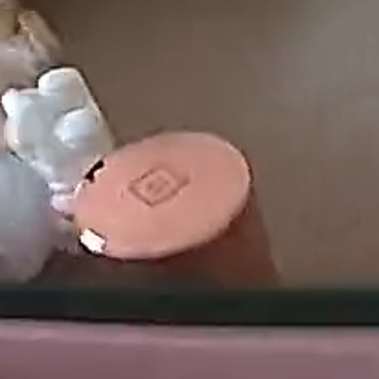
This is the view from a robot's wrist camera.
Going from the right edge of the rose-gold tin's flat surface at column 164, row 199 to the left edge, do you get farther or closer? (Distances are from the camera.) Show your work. Normal (right, down, forward): x=-0.23, y=-0.71, z=-0.67
Result: farther
